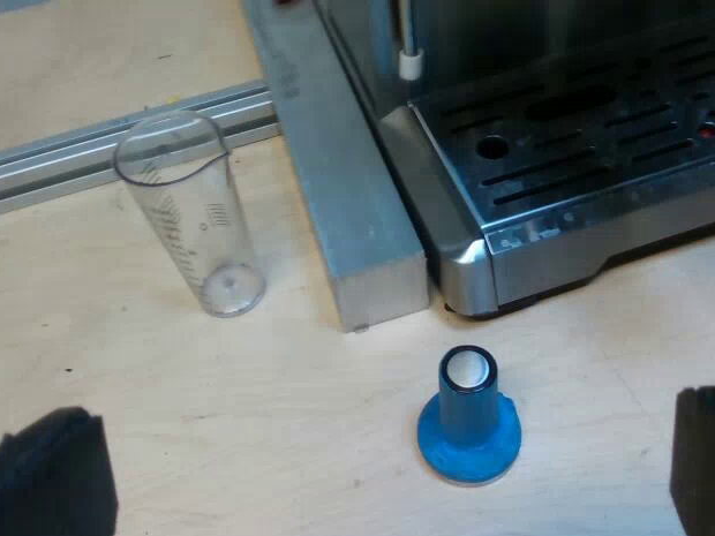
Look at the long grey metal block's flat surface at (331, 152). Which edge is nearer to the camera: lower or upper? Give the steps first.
Normal (right, down, forward): (-0.13, -0.63, -0.77)
Result: lower
